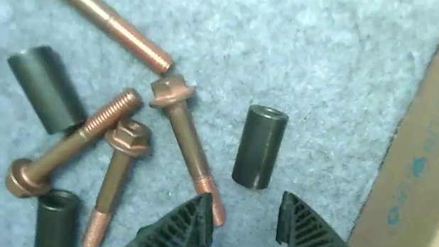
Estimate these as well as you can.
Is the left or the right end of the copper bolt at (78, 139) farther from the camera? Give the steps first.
Ends: right (137, 93); left (11, 192)
Axis, left to right (right, down, forward): (0.80, -0.58, -0.17)
Result: Left.
